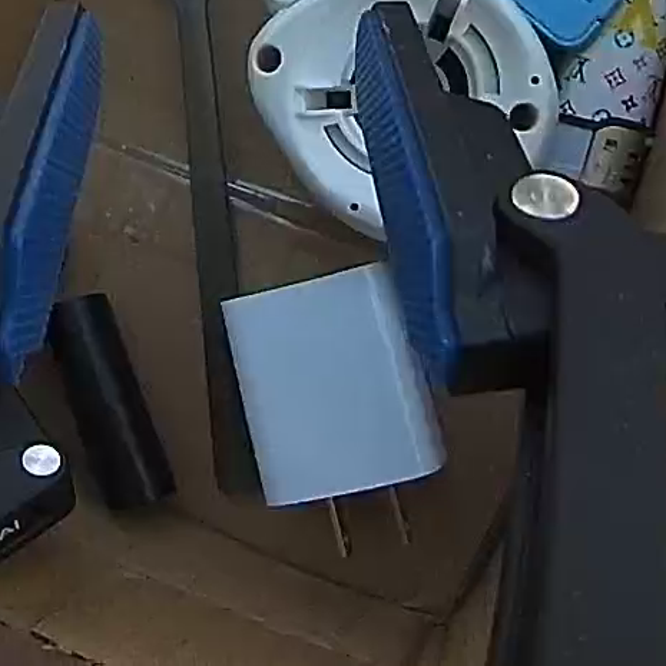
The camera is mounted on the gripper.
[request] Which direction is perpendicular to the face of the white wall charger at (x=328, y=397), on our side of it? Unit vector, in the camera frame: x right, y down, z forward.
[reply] (-0.18, 0.03, -0.98)
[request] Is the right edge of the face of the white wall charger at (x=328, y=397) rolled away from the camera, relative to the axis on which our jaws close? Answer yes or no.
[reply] no
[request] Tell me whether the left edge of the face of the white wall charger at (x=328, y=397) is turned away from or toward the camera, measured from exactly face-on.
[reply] away
